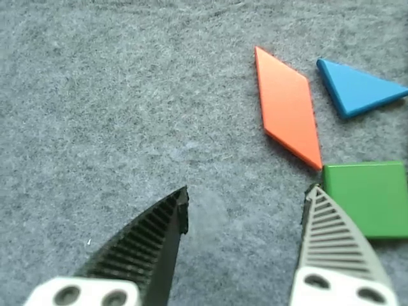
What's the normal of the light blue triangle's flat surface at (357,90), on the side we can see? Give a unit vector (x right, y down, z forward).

(-0.18, -0.20, -0.96)

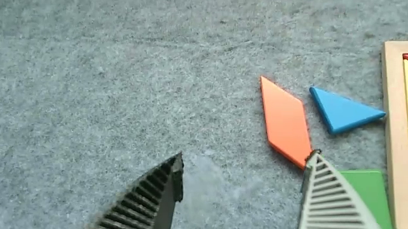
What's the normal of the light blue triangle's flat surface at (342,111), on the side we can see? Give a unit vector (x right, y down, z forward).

(-0.20, -0.36, -0.91)

